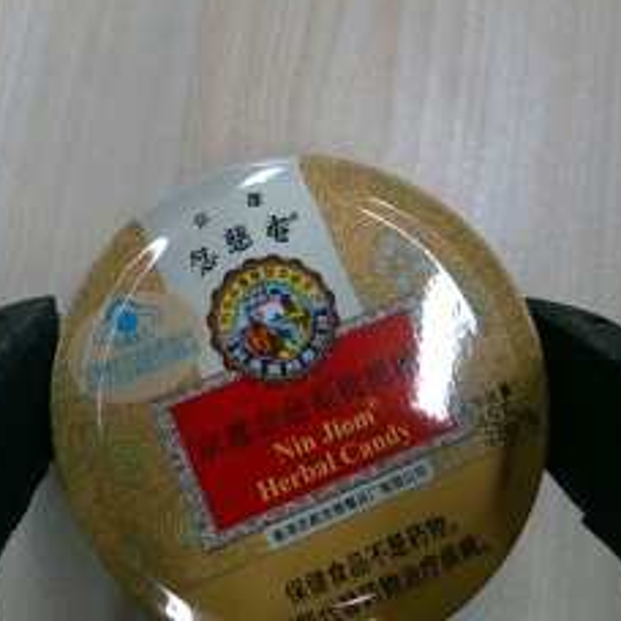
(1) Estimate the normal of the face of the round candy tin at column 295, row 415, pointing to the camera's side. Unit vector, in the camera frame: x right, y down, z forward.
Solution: (0.15, -0.11, -0.98)
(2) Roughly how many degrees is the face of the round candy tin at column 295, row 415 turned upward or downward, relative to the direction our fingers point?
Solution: Upward by 26 degrees
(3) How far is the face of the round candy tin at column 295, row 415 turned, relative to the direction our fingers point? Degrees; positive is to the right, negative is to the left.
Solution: 1
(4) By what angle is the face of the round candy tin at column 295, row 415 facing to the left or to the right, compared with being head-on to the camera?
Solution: To the right by 7 degrees
